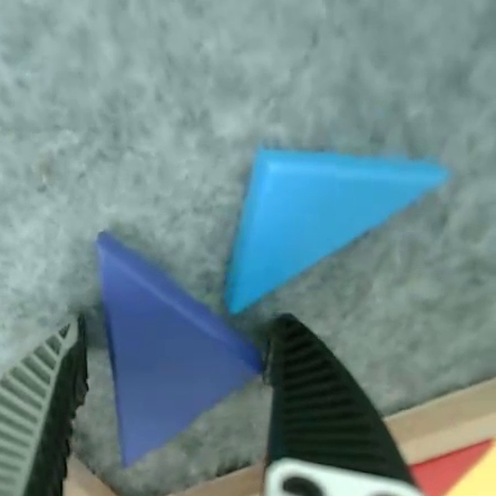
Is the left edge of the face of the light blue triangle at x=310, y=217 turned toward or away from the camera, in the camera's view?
Toward the camera

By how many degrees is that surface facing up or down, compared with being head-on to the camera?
27 deg down

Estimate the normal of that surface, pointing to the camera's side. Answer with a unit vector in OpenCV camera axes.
[0.17, 0.48, -0.86]

